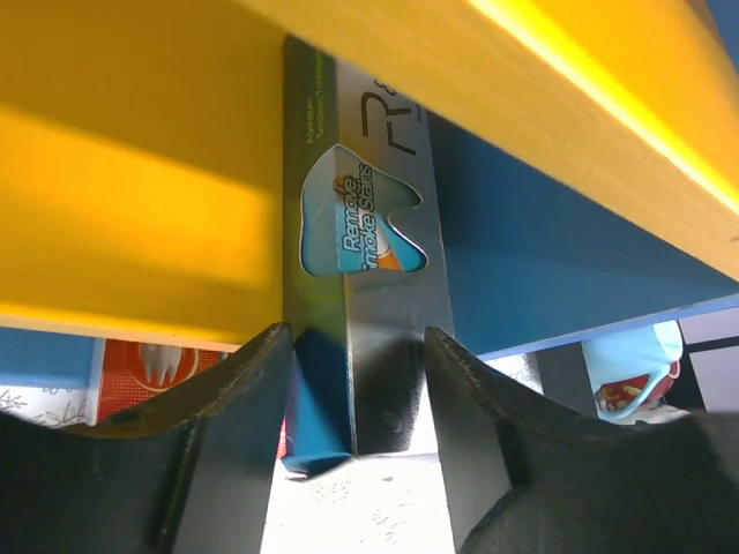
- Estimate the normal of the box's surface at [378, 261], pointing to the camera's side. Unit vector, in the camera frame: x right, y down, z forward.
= (0.53, -0.32, -0.79)
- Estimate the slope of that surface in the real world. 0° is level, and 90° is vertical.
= 6 degrees
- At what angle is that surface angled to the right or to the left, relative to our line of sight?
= 35 degrees right
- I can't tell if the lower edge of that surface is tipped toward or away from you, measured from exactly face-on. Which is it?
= Toward
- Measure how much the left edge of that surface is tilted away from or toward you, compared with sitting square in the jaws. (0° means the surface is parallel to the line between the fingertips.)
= 31 degrees toward
